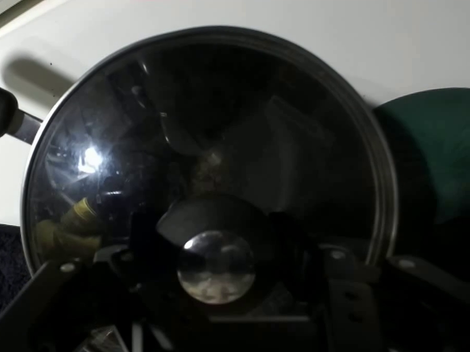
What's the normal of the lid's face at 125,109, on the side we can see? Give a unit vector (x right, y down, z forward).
x=0.21, y=0.02, z=-0.98
